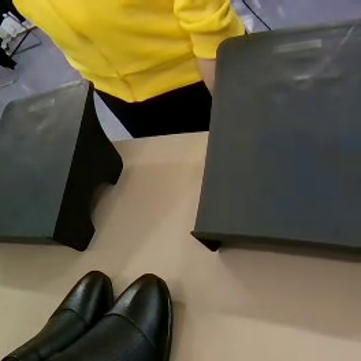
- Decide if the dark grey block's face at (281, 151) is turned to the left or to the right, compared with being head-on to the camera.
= to the left
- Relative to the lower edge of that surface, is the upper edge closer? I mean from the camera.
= no
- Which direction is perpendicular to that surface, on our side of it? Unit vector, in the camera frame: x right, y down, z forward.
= [-0.56, -0.40, -0.72]
